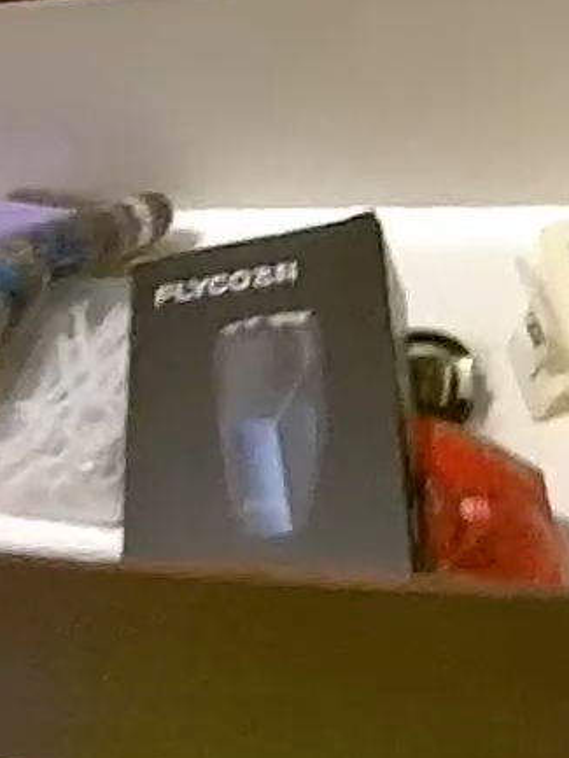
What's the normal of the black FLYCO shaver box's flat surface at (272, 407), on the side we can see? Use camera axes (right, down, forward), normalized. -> (-0.25, -0.50, -0.83)
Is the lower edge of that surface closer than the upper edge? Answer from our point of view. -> yes
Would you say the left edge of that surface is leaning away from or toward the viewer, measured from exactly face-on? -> away from the viewer
